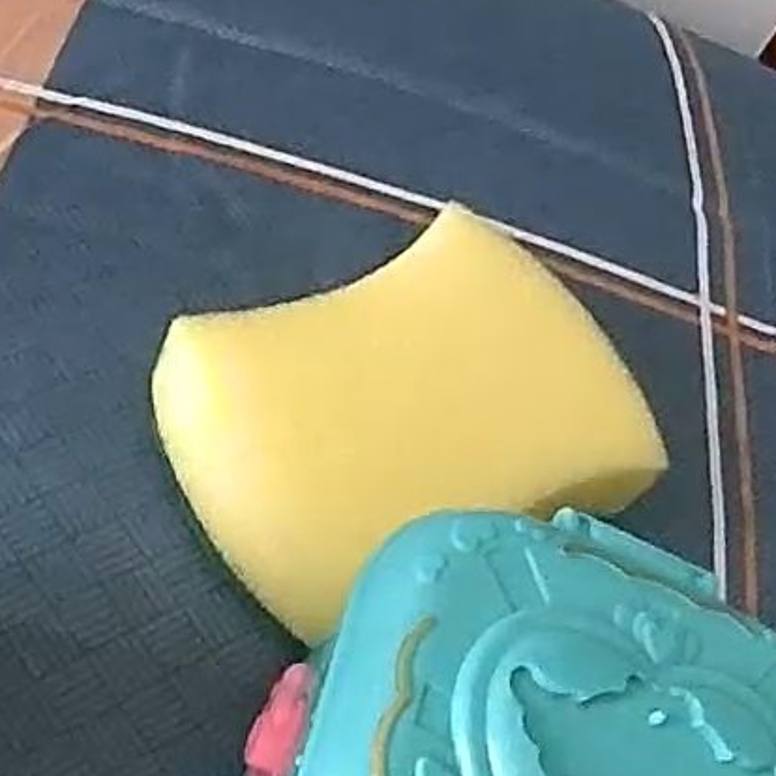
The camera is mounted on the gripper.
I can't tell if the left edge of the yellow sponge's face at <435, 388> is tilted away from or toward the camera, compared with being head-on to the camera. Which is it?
toward

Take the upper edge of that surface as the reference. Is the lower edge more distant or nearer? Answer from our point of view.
nearer

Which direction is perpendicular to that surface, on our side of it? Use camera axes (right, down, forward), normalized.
(0.37, -0.51, -0.78)

